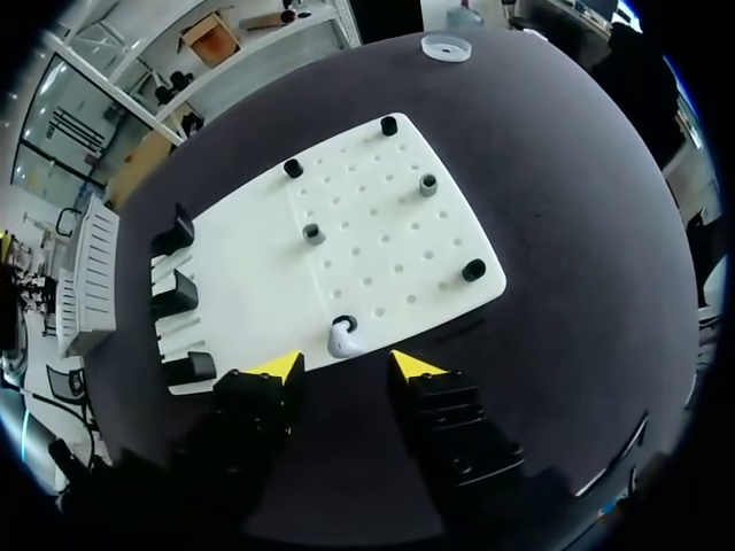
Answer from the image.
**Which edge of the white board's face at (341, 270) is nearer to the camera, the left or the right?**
right

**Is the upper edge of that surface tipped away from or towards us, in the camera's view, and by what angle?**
away by 13°

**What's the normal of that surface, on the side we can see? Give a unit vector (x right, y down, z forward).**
(-0.17, -0.19, -0.97)

